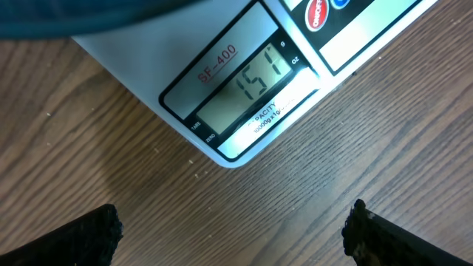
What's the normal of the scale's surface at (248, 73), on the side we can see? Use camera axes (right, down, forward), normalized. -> (0.12, 0.41, -0.90)
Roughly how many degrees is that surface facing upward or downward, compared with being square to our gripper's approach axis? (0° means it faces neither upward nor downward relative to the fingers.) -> Up by 1°
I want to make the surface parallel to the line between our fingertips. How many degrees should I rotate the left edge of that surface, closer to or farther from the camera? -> Turn it farther from the camera by 7°
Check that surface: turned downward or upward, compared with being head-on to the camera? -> Down
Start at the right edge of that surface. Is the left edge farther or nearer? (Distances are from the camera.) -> Nearer
